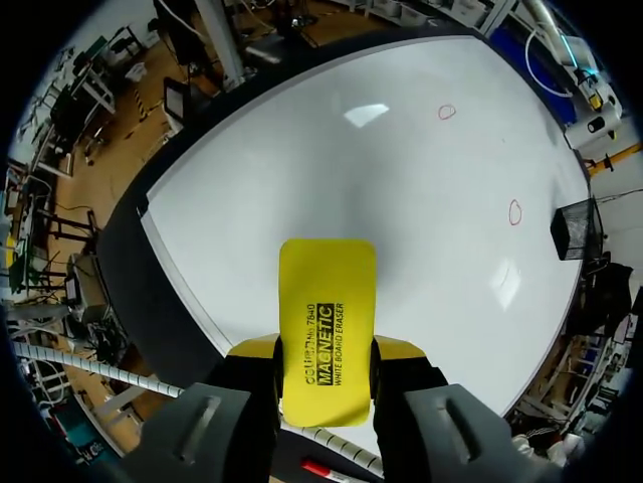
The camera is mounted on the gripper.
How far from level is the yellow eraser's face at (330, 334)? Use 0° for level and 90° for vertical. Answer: 5 degrees
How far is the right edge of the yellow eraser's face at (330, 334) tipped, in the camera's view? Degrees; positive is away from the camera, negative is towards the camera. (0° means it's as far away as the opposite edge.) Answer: 2
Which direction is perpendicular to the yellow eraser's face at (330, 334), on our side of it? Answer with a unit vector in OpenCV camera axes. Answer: (-0.01, -0.20, -0.98)
